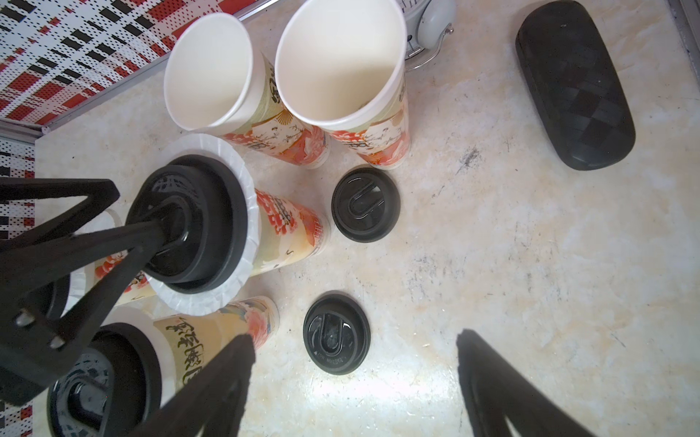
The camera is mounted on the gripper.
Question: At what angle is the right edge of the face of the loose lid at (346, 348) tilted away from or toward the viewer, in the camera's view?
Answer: Toward by 23°

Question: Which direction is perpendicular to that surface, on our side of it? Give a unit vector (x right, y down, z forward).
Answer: x=-0.36, y=-0.05, z=-0.93

